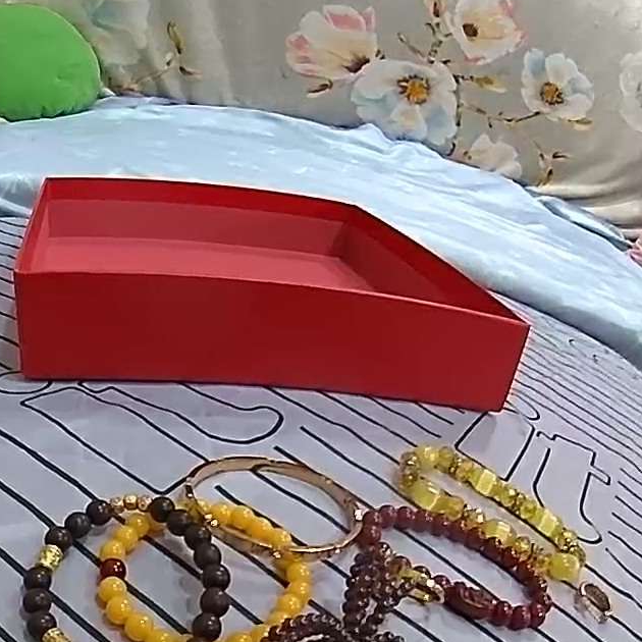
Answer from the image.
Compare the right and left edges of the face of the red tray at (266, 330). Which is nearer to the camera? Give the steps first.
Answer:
Normal (right, down, forward): [0.30, 0.42, -0.86]
Result: left
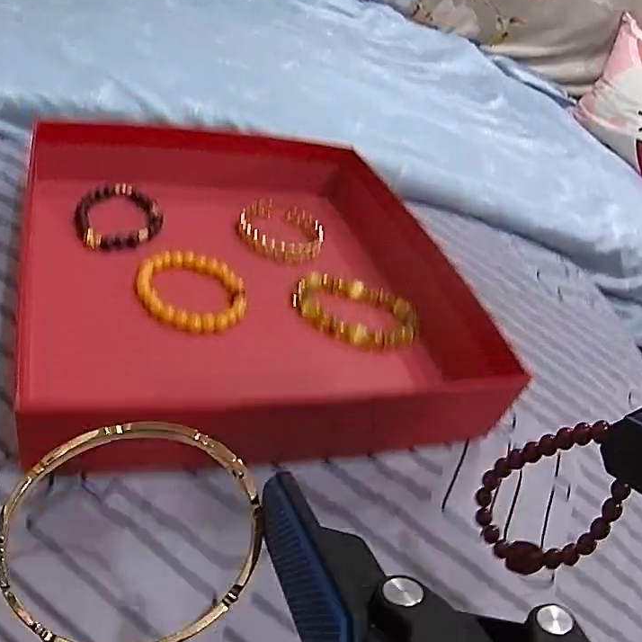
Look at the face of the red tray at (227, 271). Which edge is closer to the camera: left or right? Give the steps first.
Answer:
Normal (right, down, forward): [0.33, -0.71, -0.62]
Result: left
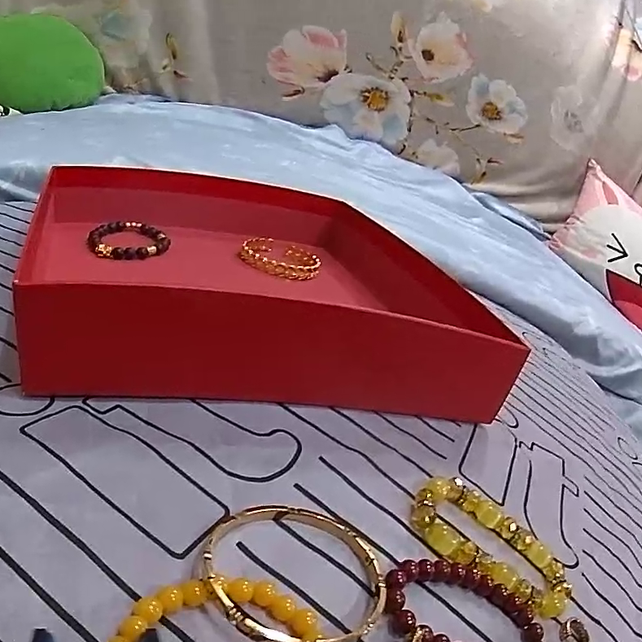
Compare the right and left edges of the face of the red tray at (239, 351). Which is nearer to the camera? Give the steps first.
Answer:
Normal (right, down, forward): [0.35, 0.51, -0.78]
Result: left
